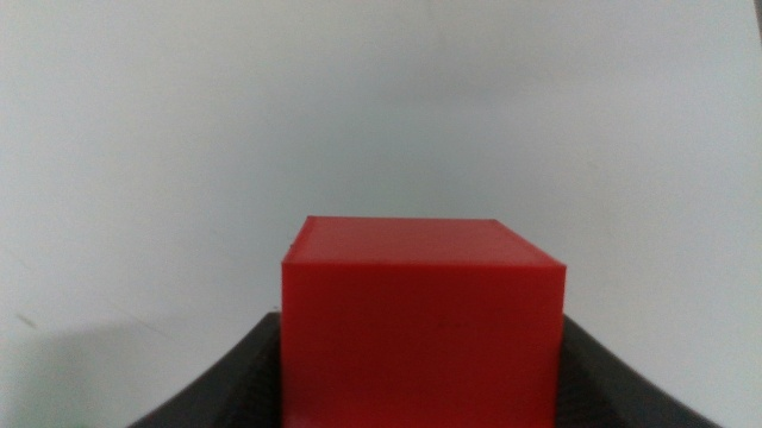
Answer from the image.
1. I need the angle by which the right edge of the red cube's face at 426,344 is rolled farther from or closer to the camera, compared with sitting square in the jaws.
4° farther from the camera
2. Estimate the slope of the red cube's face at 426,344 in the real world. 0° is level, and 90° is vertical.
8°
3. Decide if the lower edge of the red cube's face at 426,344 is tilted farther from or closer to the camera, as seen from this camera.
farther from the camera
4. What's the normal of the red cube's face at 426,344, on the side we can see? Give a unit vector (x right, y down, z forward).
(0.06, 0.11, -0.99)
